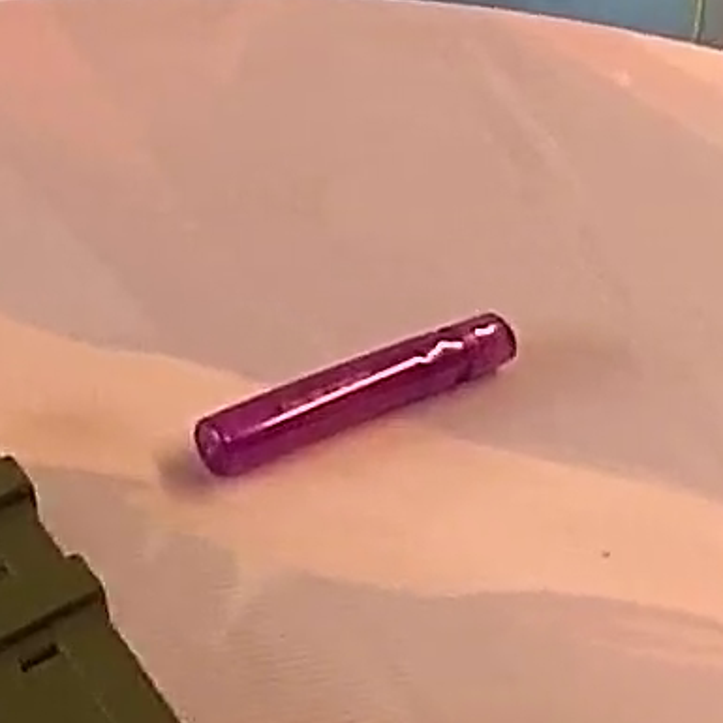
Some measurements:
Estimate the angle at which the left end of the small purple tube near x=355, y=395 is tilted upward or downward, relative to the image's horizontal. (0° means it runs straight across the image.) down by 22 degrees
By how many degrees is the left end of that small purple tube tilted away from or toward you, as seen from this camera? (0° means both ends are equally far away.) toward by 30 degrees
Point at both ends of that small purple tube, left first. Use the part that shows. x=197, y=462 and x=515, y=334
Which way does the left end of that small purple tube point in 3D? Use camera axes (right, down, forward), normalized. x=-0.80, y=0.32, z=-0.51
